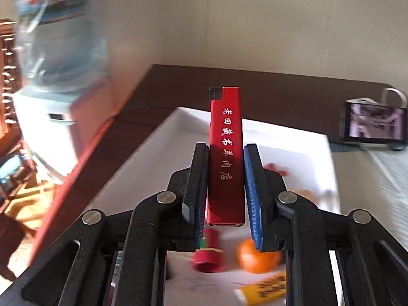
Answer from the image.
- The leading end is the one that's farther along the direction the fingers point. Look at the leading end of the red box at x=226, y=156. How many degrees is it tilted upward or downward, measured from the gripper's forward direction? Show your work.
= Ends: upper x=226, y=87; lower x=226, y=225
Axis, lower to upper (right, down, forward): x=0.05, y=-0.88, z=0.47
Fingers: x=0.07, y=-0.49, z=0.87
Result: up by 33°
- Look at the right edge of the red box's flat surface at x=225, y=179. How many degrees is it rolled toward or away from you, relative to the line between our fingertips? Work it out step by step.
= Normal (right, down, forward): x=-0.11, y=-0.45, z=-0.88
Line between the fingertips: x=1.00, y=0.01, z=-0.07
Result: toward by 3°
